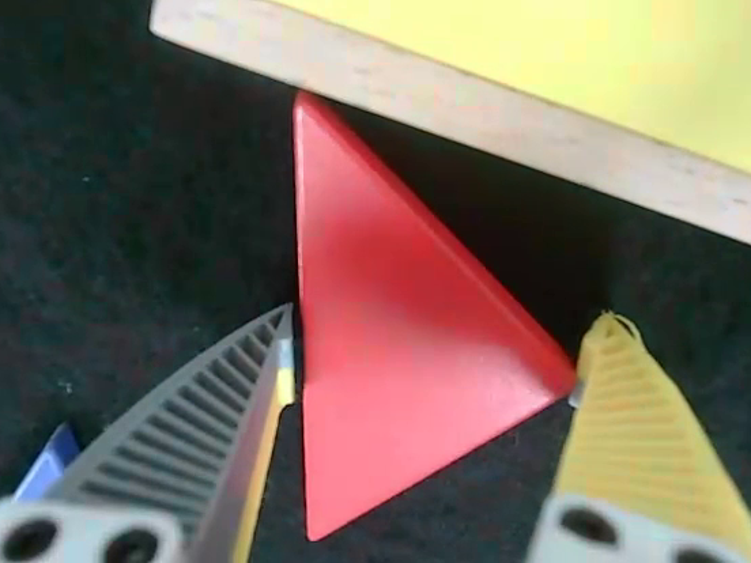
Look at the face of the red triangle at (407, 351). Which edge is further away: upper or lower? the lower edge
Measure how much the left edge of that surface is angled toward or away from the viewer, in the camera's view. 5° away from the viewer
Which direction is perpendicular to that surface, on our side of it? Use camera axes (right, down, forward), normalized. x=-0.11, y=0.44, z=-0.89
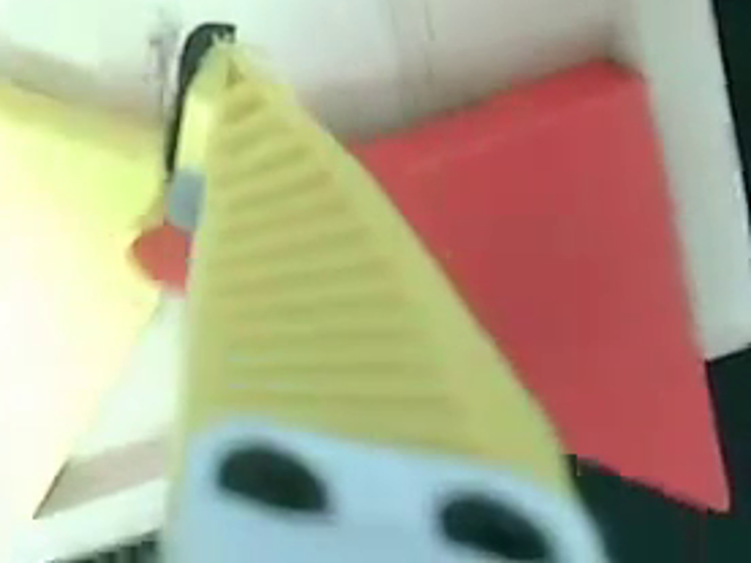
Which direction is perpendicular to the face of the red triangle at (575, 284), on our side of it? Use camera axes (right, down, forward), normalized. x=0.32, y=0.61, z=-0.73
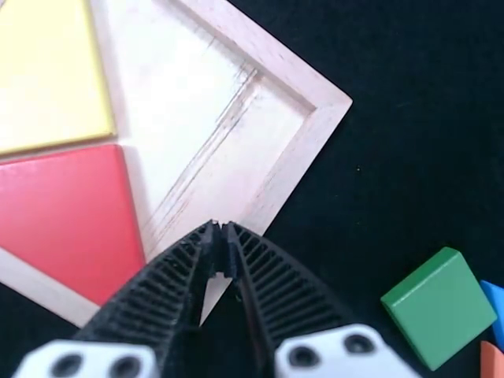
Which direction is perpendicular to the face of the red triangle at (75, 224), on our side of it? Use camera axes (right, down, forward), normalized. x=0.12, y=0.08, z=-0.99
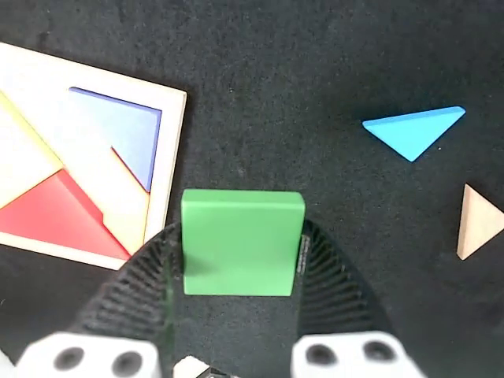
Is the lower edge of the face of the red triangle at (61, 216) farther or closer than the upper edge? farther
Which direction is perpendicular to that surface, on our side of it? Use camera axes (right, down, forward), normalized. x=-0.04, y=0.46, z=-0.89
